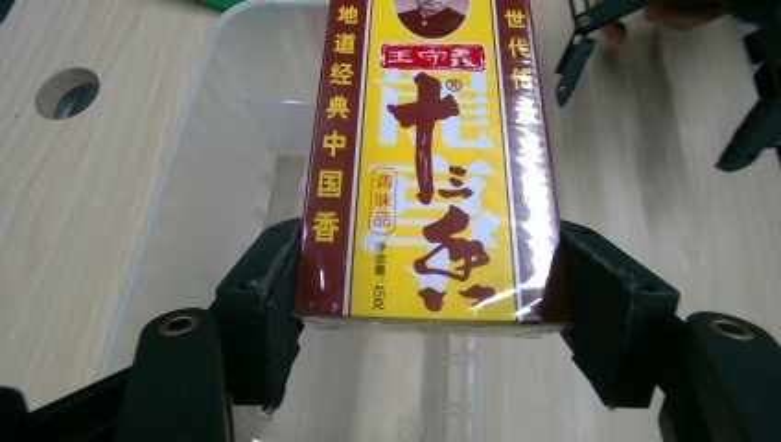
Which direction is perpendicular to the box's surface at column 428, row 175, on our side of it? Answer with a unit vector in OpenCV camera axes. [-0.02, -0.34, -0.94]
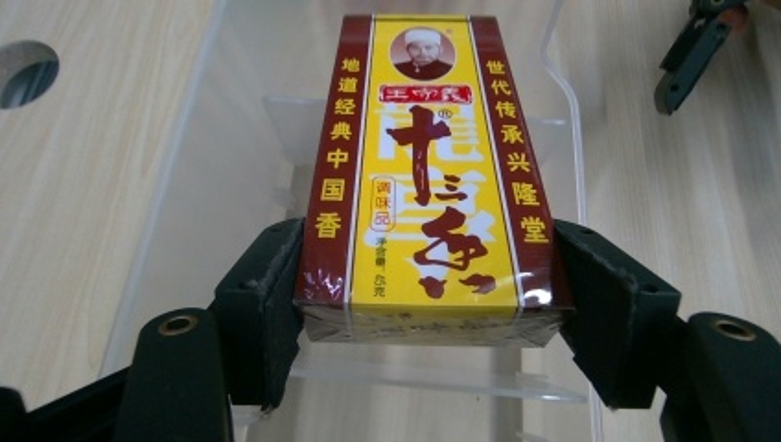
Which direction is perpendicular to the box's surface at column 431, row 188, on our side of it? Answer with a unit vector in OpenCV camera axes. [0.00, -0.54, -0.84]
